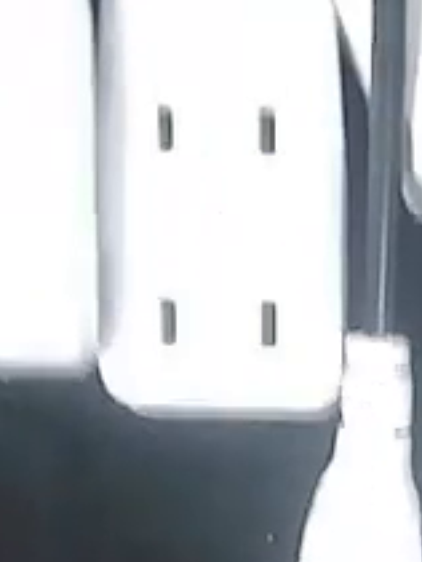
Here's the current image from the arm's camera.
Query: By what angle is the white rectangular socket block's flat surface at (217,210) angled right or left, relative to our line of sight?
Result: left by 4 degrees
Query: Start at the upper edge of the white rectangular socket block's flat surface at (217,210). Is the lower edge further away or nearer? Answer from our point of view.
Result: nearer
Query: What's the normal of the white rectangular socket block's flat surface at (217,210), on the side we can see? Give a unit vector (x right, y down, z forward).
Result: x=-0.08, y=-0.15, z=-0.99
